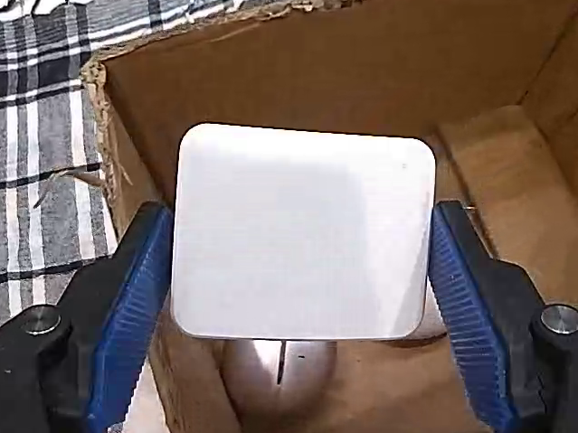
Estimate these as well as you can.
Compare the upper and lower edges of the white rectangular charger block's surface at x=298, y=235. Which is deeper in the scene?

the lower edge

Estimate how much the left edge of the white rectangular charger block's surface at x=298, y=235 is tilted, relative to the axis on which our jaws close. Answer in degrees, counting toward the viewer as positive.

8

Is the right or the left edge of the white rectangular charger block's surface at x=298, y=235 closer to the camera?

the left edge

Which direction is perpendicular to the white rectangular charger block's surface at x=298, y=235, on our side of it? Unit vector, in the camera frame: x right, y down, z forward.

(0.13, 0.14, -0.98)

